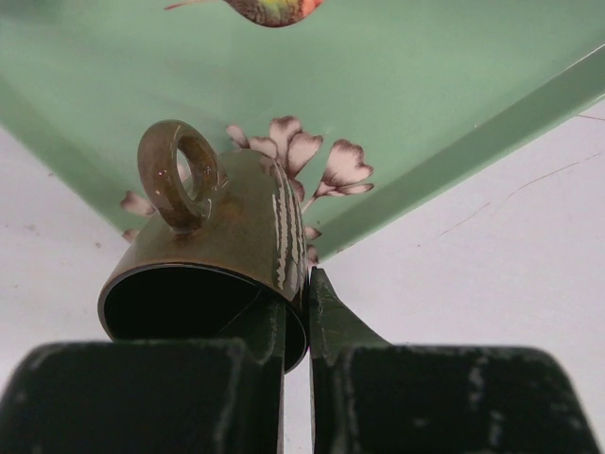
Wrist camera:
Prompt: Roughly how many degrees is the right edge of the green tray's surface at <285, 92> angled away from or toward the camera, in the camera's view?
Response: 14 deg toward the camera.

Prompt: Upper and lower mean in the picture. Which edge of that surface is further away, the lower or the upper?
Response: The lower edge.

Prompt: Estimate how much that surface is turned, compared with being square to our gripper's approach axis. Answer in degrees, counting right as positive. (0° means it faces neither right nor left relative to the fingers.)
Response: -11

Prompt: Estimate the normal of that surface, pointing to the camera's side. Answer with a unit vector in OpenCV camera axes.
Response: x=-0.20, y=0.52, z=-0.83

